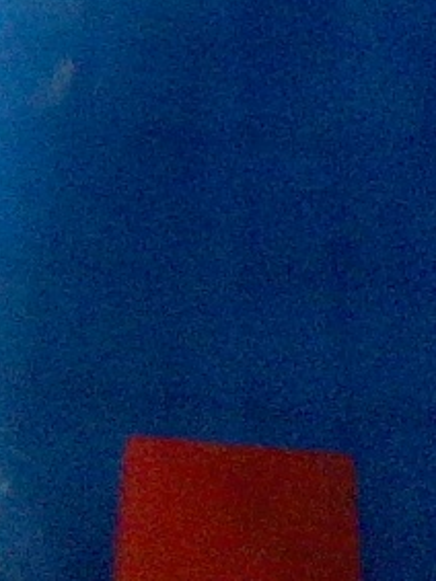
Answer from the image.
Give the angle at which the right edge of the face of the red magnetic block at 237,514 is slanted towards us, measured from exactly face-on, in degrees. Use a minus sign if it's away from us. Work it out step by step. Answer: Normal (right, down, forward): [-0.03, -0.37, -0.93]
Result: 1
